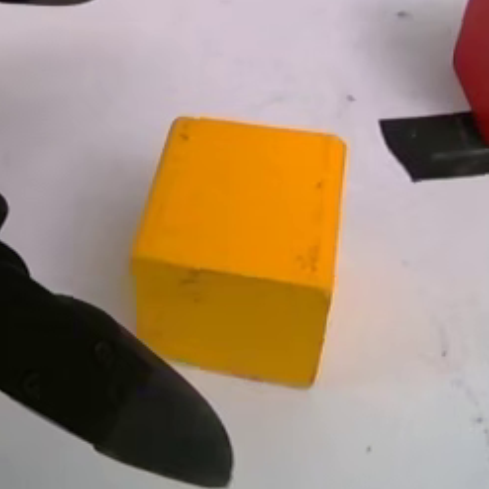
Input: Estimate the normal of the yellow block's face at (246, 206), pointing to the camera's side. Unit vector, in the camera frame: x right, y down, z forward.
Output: [0.05, -0.56, -0.82]
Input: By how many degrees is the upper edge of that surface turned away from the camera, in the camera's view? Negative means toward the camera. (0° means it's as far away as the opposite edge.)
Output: 37
